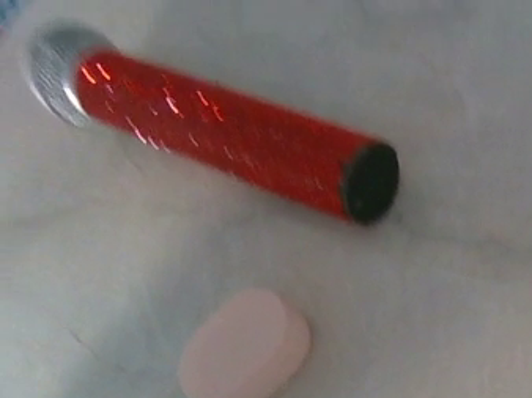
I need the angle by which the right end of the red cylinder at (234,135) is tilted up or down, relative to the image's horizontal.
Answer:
20 degrees down
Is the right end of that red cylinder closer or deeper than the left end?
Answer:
closer
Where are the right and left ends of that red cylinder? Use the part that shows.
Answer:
(397,193) and (23,58)
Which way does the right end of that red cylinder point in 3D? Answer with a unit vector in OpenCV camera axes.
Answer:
[0.68, 0.25, -0.69]
